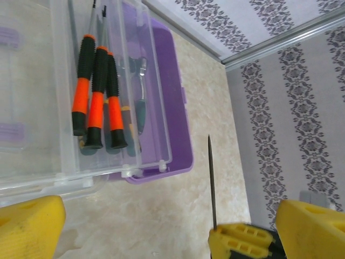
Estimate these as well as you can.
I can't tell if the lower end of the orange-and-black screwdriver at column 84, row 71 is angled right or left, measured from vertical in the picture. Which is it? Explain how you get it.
Ends: lower column 75, row 135; upper column 95, row 0
Result: left
